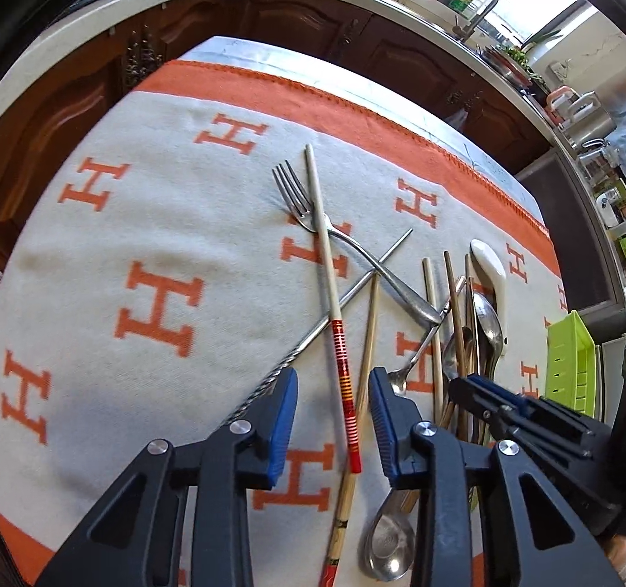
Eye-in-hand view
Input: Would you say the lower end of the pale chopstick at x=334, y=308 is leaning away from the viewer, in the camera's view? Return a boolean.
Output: false
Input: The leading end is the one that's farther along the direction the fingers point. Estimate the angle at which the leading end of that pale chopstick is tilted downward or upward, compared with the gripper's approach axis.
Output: up by 57 degrees
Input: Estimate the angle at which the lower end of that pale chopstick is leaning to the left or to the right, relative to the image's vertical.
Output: right by 9 degrees
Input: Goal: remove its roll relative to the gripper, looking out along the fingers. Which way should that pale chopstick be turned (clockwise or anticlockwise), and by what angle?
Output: turn it clockwise by 10 degrees
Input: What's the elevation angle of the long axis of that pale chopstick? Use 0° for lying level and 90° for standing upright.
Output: 3 degrees
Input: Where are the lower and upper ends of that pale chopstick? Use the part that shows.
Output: x=358, y=473 and x=308, y=144
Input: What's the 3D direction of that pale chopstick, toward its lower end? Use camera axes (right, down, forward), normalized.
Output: [0.12, 0.93, -0.35]
